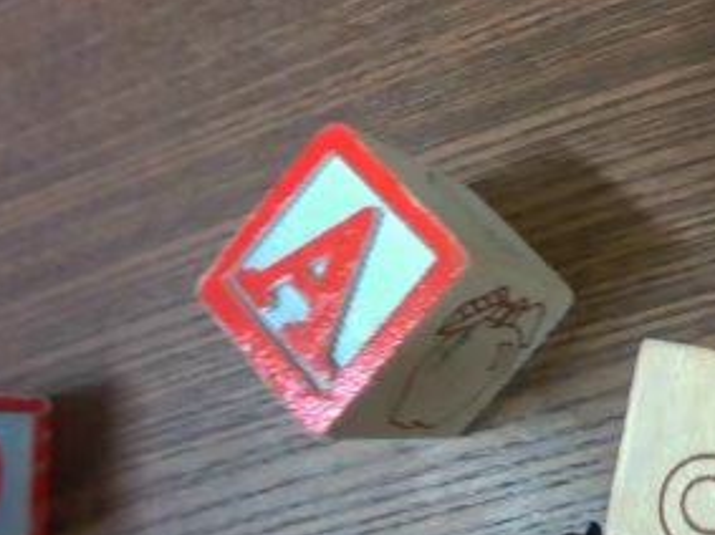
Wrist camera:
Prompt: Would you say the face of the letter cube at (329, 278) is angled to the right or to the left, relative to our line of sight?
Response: Left

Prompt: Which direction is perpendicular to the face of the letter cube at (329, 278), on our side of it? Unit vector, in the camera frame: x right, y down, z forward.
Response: x=-0.62, y=-0.15, z=-0.77

